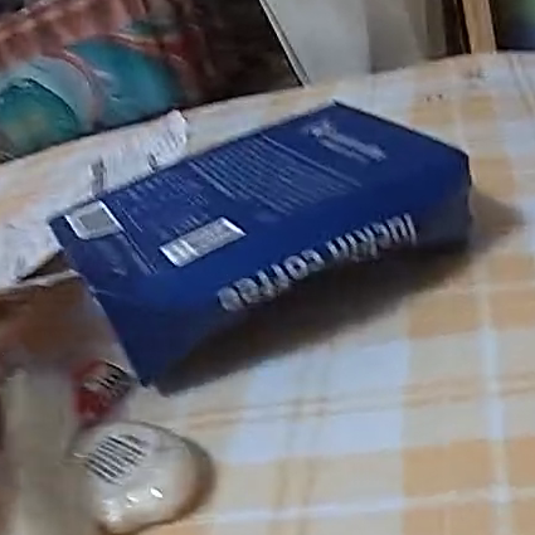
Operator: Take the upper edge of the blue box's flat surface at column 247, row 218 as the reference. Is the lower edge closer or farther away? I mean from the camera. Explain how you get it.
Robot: Normal (right, down, forward): x=-0.27, y=-0.84, z=-0.47
Result: Closer
